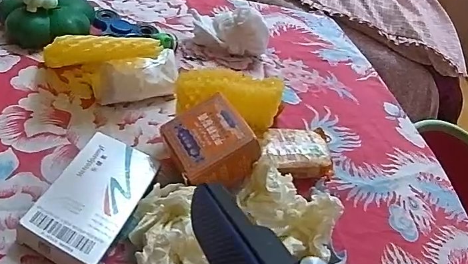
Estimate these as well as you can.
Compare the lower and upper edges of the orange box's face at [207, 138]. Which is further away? Upper.
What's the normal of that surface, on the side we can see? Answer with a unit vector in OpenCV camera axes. x=-0.07, y=-0.53, z=-0.85
